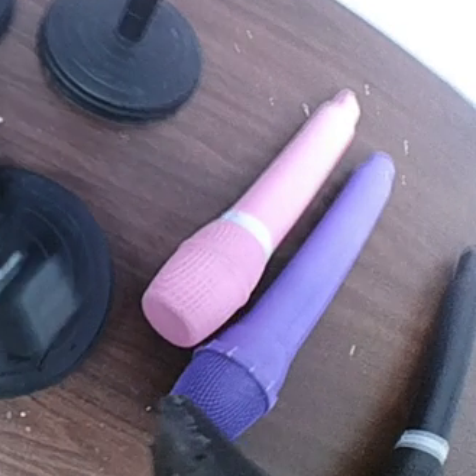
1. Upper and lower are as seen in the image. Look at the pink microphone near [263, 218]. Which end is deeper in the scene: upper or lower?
Upper
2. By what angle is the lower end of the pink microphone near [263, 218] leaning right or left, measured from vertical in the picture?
40° left
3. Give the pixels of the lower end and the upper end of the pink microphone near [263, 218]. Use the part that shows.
[159, 333] and [355, 94]
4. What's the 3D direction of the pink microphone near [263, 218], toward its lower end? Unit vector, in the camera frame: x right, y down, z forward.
(-0.52, 0.58, -0.63)
